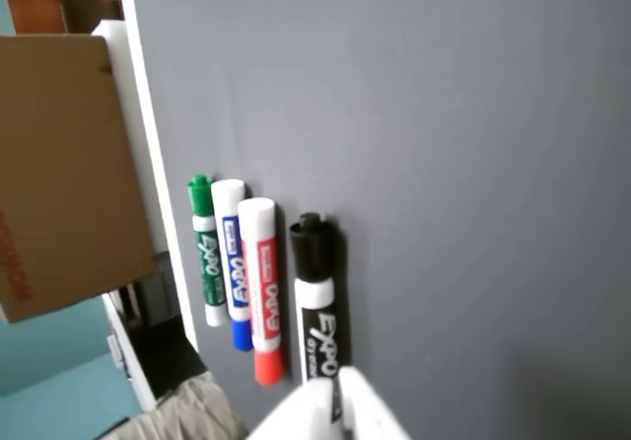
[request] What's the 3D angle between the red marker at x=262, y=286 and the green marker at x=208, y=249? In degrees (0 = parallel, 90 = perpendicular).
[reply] 2°.
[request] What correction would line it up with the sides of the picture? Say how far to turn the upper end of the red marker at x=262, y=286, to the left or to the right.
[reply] Turn it to the right by 5°.
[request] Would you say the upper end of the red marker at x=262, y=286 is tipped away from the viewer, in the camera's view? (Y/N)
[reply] N
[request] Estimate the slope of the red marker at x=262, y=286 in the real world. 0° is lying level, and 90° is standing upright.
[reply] 1°.
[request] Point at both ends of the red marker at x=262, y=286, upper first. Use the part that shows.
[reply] x=253, y=198 and x=271, y=384
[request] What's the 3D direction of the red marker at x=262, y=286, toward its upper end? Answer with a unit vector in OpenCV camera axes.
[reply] [-0.03, -0.92, -0.39]
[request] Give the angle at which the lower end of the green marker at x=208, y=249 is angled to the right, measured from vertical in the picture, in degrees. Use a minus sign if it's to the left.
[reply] 7
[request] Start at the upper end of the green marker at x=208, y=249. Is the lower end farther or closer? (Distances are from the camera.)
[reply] Farther.
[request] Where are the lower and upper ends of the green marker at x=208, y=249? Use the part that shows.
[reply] x=218, y=326 and x=198, y=174
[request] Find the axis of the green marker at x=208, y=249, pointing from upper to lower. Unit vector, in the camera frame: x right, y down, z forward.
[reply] [0.02, 0.94, 0.35]
